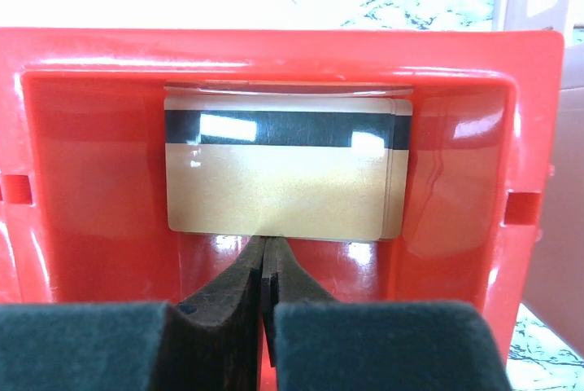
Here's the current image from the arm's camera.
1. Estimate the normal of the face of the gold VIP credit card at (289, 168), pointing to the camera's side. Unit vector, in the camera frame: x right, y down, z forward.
[-0.08, 0.24, -0.97]
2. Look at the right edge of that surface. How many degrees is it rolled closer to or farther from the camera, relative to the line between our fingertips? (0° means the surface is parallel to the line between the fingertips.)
6 deg closer
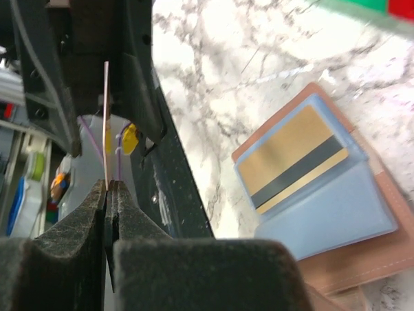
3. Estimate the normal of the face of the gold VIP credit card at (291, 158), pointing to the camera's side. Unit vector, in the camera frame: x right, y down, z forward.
[-0.76, -0.21, -0.61]
